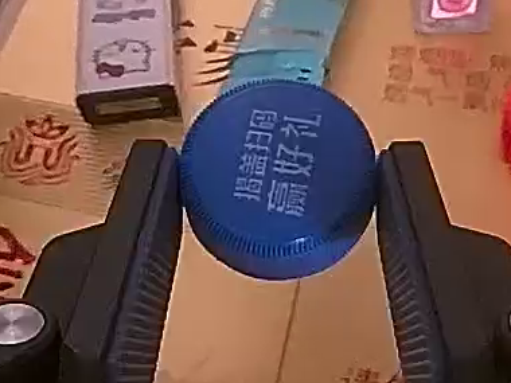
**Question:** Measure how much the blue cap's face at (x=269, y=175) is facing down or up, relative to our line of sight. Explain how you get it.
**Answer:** Normal (right, down, forward): x=-0.09, y=-0.32, z=-0.94
Result: 20 degrees up.

